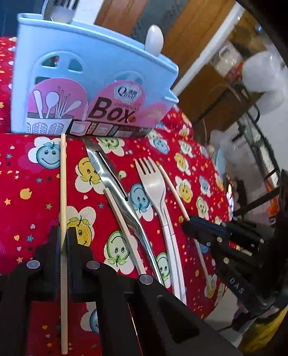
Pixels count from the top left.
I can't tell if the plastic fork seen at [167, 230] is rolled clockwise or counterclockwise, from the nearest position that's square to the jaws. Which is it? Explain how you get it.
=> Ends: upper [142, 156]; lower [180, 305]
Axis, lower to upper (right, down, forward): [-0.34, -0.90, 0.27]
Fingers: [-0.45, -0.21, 0.87]
Result: Counterclockwise.
